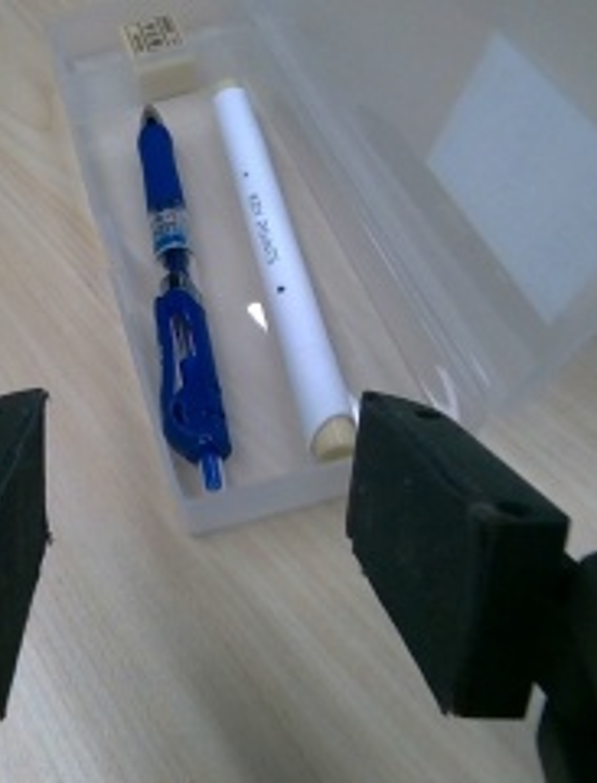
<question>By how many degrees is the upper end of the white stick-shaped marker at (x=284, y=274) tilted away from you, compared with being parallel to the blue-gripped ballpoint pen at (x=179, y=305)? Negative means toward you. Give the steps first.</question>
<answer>Ends: upper (x=226, y=83); lower (x=338, y=458)
Axis, lower to upper (right, down, forward): (-0.22, -0.82, 0.52)
Other ends: upper (x=151, y=108); lower (x=204, y=492)
Other axis, lower to upper: (-0.19, -0.82, 0.54)
Result: -1</answer>
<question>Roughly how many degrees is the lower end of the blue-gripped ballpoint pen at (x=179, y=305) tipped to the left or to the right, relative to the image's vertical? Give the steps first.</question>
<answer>Ends: lower (x=204, y=492); upper (x=151, y=108)
Result: 8 deg to the right</answer>
